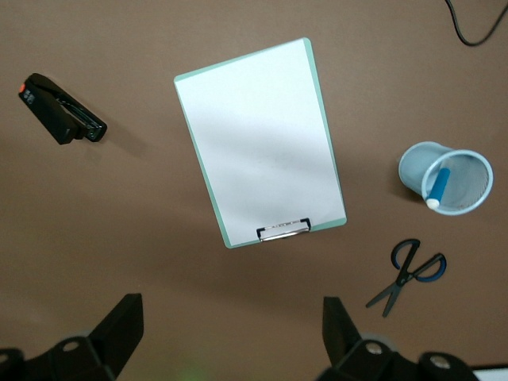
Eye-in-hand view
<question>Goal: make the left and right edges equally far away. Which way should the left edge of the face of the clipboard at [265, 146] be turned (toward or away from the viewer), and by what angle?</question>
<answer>Turn it toward the viewer by 3 deg.</answer>
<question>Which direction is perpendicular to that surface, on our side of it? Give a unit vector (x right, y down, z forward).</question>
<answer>(-0.10, 0.26, -0.96)</answer>
